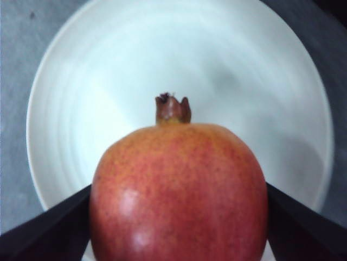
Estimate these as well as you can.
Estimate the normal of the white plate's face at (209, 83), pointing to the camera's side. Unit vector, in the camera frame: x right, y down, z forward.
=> x=-0.19, y=0.07, z=-0.98
